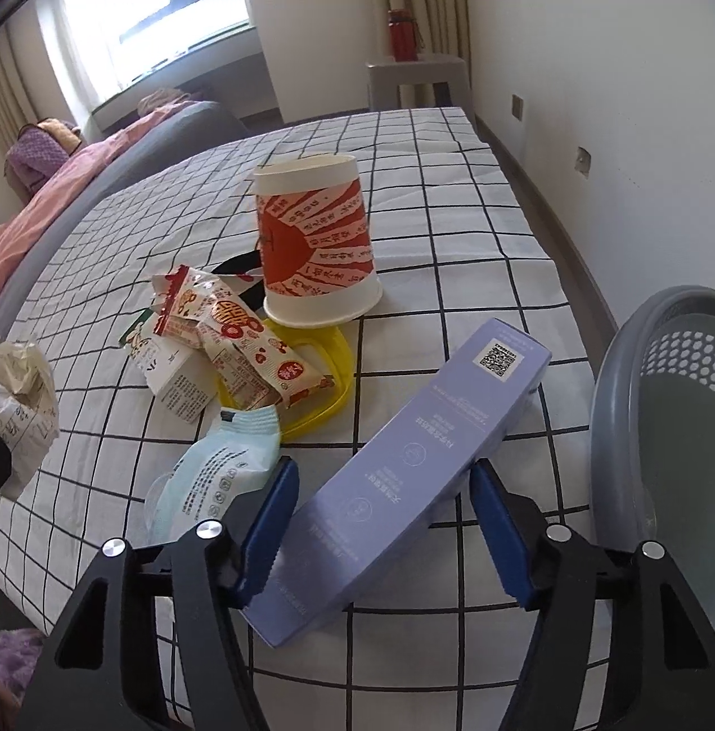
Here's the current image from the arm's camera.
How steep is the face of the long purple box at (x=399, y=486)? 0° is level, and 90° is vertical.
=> 3°.
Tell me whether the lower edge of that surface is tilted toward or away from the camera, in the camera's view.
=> Toward.
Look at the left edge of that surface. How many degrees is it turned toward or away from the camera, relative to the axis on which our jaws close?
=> 7° away.
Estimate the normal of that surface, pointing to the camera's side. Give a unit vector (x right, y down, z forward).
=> (-0.19, -0.57, -0.80)
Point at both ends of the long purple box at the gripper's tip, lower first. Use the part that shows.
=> (x=252, y=630) and (x=522, y=329)
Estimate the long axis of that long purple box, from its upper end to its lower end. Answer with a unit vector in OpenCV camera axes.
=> (-0.69, 0.66, -0.30)
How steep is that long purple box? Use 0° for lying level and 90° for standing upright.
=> 1°.
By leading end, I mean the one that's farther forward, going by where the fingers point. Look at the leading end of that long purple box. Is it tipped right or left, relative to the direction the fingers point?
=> Right.
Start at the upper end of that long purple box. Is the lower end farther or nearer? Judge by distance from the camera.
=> Nearer.
